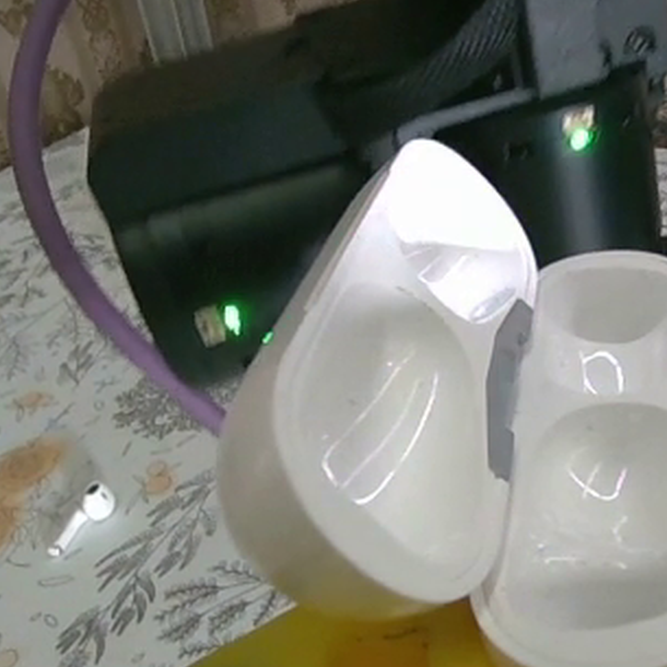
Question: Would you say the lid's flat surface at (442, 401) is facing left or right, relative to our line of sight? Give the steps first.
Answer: Normal (right, down, forward): (0.48, -0.62, -0.62)
Result: Right.

